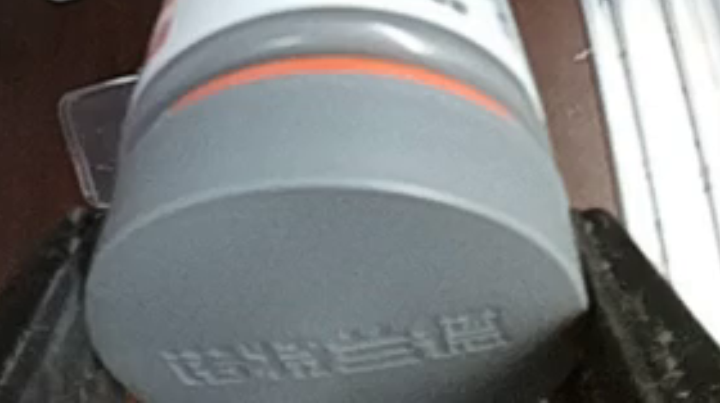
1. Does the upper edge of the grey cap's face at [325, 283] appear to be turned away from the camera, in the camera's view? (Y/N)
N
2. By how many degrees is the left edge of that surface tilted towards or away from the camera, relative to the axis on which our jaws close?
away by 1°
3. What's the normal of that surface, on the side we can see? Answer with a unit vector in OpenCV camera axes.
[0.01, 0.67, -0.74]
